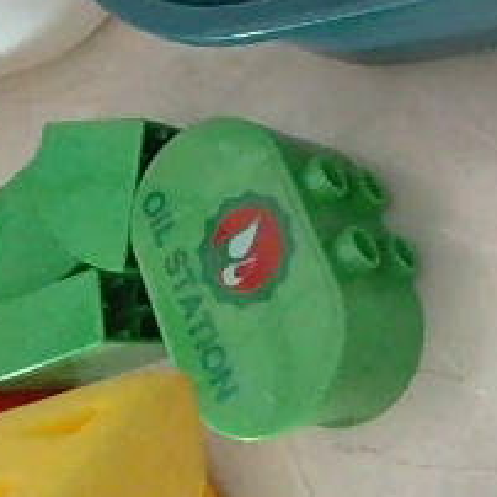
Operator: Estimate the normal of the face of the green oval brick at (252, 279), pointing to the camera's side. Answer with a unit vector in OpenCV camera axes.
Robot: (-0.59, -0.09, -0.80)
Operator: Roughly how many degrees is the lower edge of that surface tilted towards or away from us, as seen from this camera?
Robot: 5° towards.
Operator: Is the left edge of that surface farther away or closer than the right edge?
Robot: Farther away.
